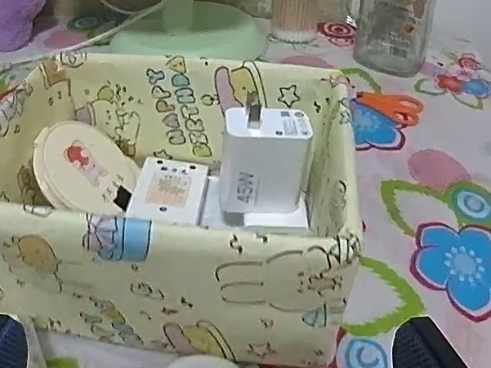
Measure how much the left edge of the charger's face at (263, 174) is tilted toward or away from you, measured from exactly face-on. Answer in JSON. {"direction": "toward", "degrees": 7}
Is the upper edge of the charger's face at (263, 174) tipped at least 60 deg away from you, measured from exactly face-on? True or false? False
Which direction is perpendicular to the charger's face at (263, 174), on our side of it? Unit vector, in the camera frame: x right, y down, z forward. (0.07, 0.65, -0.76)
